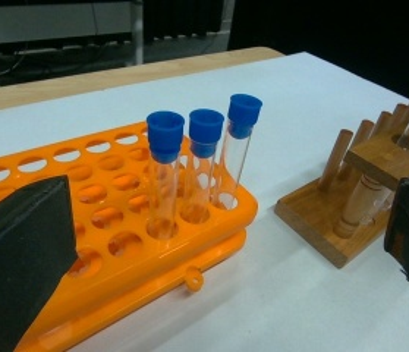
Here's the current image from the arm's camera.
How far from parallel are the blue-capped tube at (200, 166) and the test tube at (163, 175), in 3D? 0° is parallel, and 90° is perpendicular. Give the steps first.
Ends: lower (193, 223); upper (207, 109)
Axis, upper to lower (right, down, forward): (-0.10, 0.74, 0.67)
Other ends: upper (166, 111); lower (161, 239)
Other axis, lower to upper: (0.11, -0.75, -0.65)
Result: 1°.

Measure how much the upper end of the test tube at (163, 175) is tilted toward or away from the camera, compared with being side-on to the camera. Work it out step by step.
Ends: upper (166, 111); lower (161, 239)
Axis, lower to upper (right, down, forward): (0.11, -0.75, -0.65)
Result: Toward by 44°.

